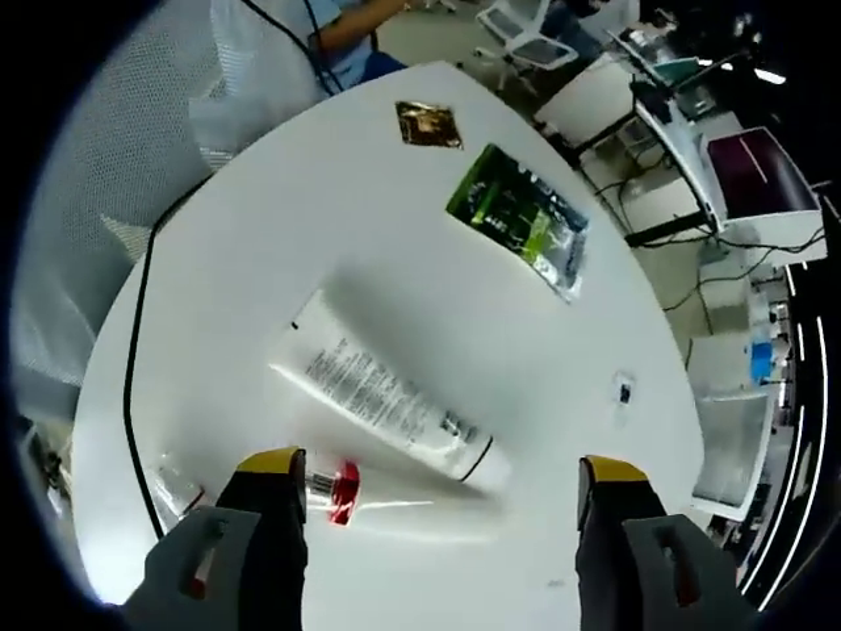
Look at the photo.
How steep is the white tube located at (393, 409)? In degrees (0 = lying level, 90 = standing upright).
10 degrees.

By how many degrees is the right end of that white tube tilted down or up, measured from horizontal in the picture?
35 degrees down.

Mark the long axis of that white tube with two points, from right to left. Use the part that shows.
(507, 479) and (287, 327)

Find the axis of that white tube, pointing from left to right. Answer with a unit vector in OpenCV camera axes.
[0.81, 0.59, -0.01]

